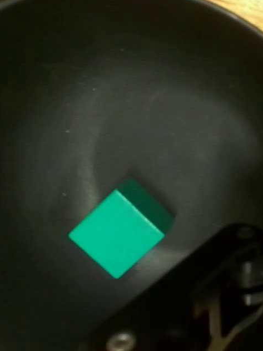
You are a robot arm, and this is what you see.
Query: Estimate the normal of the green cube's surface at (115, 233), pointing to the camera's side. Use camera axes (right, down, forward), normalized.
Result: (-0.27, 0.29, -0.92)
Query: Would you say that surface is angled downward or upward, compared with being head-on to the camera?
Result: Down
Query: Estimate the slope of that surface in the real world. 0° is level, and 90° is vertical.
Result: 4°
